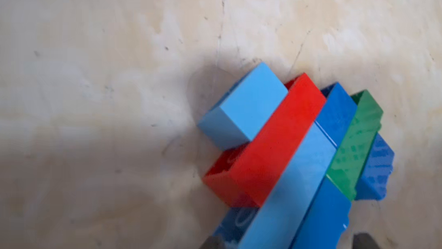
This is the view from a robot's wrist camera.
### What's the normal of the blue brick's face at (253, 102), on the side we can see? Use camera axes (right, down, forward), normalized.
(0.35, -0.19, -0.92)

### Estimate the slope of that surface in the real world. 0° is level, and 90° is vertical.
2 degrees

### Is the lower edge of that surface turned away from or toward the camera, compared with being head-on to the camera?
toward

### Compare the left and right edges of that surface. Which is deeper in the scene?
right

